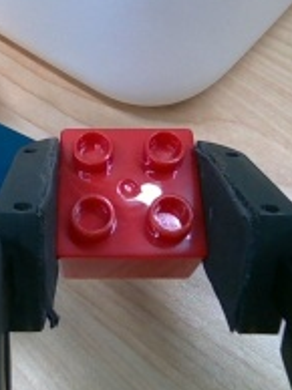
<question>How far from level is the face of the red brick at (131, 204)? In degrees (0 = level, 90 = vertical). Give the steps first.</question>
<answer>Normal (right, down, forward): [0.10, -0.43, -0.90]
Up: [0.02, -0.44, -0.90]
Result: 5 degrees</answer>
